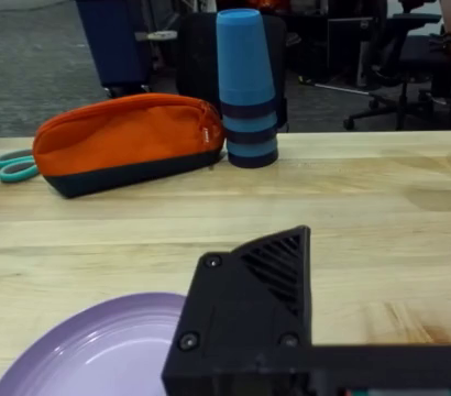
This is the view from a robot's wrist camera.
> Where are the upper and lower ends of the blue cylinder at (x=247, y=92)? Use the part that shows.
(x=237, y=9) and (x=255, y=167)
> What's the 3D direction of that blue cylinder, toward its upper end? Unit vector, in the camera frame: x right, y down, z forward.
(-0.14, -0.85, -0.51)
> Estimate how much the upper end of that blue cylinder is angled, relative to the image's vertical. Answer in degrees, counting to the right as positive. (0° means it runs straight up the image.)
-7
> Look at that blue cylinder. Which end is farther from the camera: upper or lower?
Lower.
